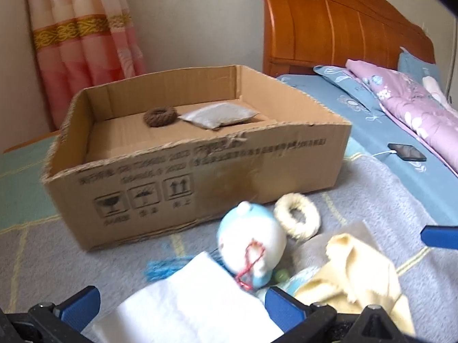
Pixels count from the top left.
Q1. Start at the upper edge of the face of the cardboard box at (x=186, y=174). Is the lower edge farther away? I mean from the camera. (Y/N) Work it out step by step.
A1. Normal (right, down, forward): (0.40, 0.55, -0.74)
Result: Y

